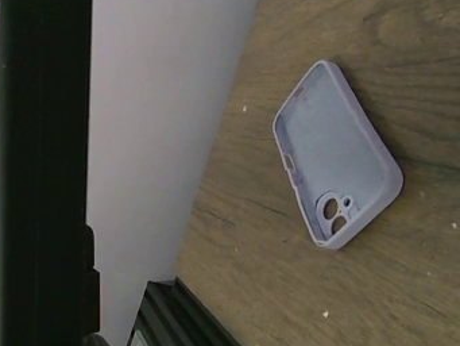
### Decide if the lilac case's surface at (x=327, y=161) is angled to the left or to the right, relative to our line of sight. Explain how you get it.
Normal (right, down, forward): (-0.89, -0.19, -0.41)
Result: Left

